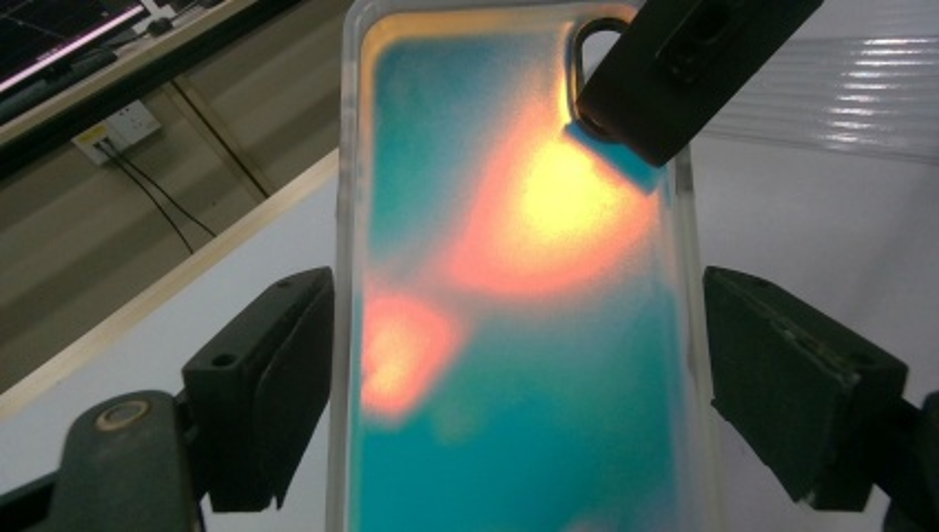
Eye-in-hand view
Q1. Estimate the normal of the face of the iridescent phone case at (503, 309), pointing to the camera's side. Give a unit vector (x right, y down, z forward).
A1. [-0.01, -0.20, -0.98]

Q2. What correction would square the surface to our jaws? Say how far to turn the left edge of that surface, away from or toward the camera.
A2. turn it 1 degree toward the camera

